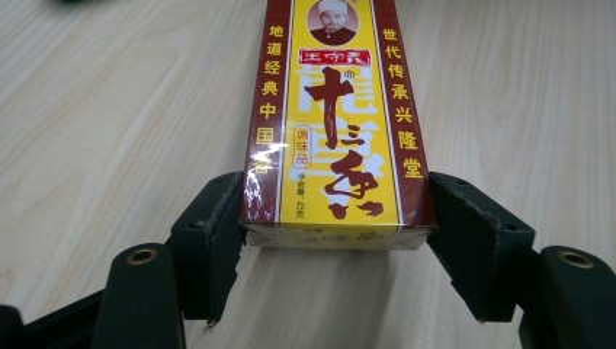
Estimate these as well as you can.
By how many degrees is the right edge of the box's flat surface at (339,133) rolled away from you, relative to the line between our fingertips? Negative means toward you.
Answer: 1
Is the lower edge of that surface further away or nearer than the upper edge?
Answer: nearer
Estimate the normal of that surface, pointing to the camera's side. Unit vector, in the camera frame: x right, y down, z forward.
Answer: [0.02, -0.47, -0.88]
